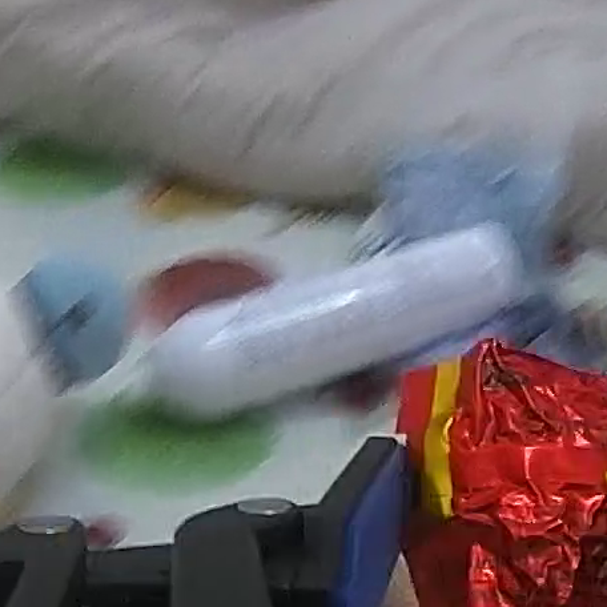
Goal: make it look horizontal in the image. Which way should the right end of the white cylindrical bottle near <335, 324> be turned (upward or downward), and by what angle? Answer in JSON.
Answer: {"turn": "down", "degrees": 20}
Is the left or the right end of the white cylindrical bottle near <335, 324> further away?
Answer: right
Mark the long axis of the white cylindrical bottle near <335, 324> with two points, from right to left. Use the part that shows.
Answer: <519, 257> and <152, 389>
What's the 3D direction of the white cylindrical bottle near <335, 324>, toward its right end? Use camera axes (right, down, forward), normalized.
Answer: [0.90, -0.31, 0.30]
